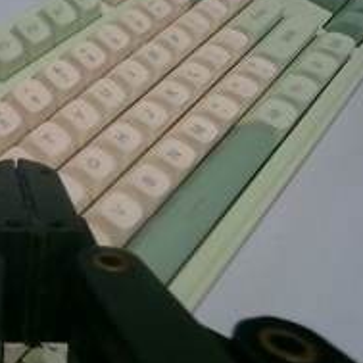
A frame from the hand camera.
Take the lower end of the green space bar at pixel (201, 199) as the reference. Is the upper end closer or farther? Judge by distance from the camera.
Farther
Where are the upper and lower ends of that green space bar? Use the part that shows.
(265, 125) and (144, 266)
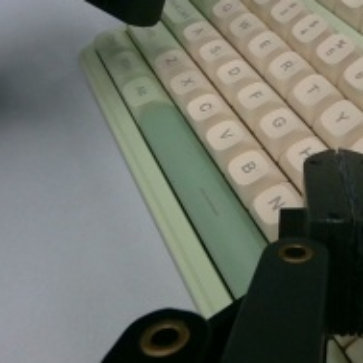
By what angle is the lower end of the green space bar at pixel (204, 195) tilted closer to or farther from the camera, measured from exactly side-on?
40 degrees closer
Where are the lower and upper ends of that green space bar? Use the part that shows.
(260, 282) and (148, 106)
